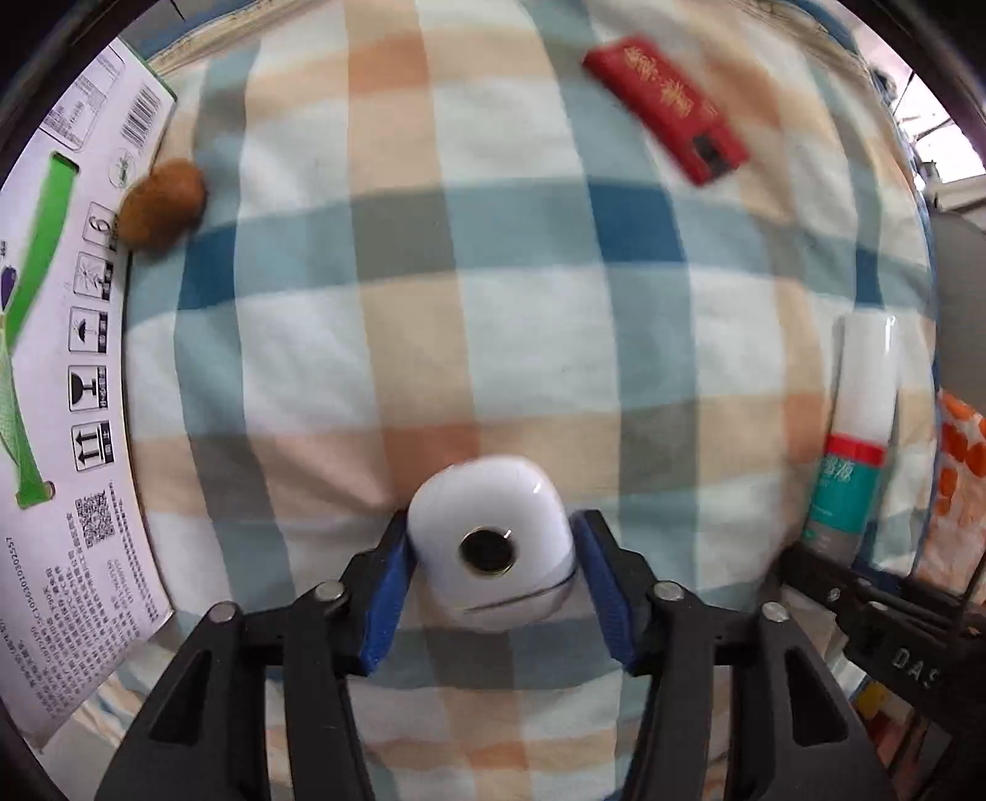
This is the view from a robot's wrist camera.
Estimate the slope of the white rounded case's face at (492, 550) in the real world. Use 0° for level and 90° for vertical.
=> 8°.
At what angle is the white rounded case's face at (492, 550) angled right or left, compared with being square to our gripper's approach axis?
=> 5° left.
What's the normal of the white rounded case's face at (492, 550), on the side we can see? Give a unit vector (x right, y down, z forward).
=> (-0.07, 0.03, -1.00)
